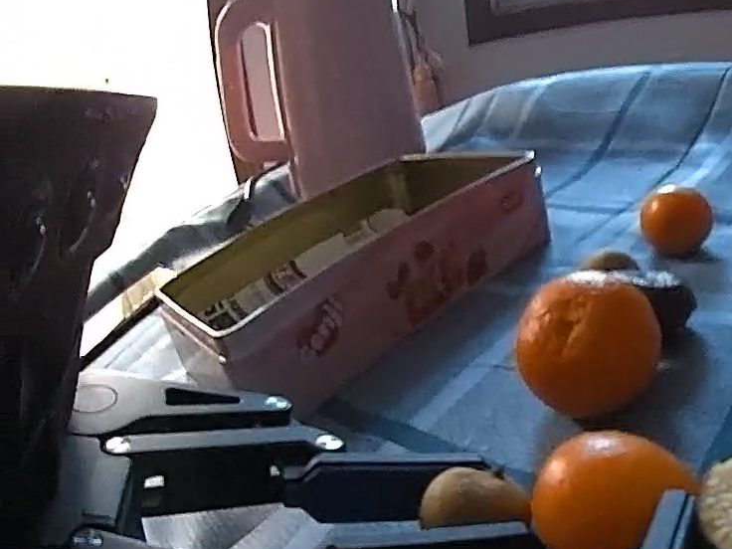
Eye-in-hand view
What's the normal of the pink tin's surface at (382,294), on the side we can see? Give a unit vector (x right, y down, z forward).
[0.52, 0.06, -0.85]
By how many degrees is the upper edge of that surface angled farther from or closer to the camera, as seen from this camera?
Closer by 6°.
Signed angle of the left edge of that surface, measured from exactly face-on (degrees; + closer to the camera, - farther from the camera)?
33
